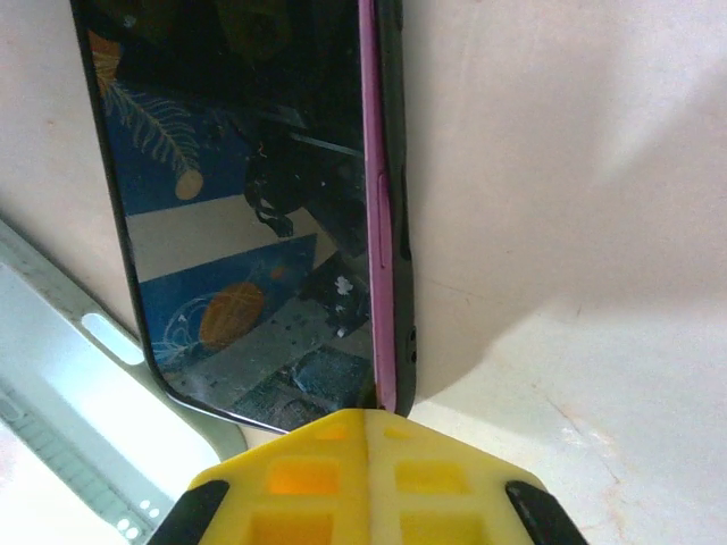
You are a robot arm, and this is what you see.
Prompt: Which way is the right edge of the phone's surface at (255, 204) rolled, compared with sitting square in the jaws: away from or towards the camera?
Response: Towards the camera

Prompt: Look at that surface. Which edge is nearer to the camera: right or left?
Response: The right edge

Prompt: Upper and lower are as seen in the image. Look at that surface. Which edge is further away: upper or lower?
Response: The lower edge

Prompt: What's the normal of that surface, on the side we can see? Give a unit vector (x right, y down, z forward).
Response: x=-0.37, y=0.28, z=-0.89

